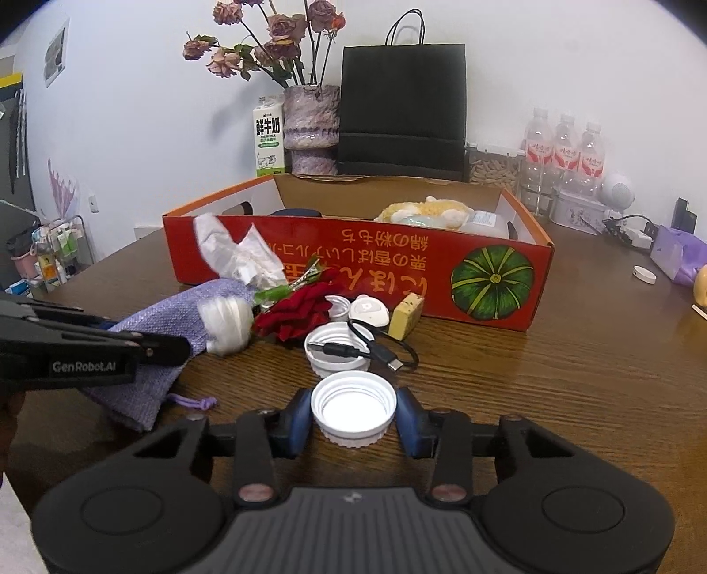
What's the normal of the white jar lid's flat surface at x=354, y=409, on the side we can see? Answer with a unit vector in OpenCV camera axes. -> (-0.04, -0.61, -0.79)
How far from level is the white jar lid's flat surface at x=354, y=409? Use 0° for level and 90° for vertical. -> 25 degrees
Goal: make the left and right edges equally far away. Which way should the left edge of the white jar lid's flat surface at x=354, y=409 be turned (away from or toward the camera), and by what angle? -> Turn it 2 degrees toward the camera
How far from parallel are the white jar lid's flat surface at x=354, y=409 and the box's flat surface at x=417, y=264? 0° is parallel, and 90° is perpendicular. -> 69 degrees
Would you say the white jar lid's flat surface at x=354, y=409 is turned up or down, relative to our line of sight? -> Up
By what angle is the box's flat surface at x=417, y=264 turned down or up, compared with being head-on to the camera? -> 26 degrees down
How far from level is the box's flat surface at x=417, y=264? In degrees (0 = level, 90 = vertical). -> 87 degrees
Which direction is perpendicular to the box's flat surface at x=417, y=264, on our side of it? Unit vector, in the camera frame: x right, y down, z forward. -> (-0.27, 0.49, -0.83)
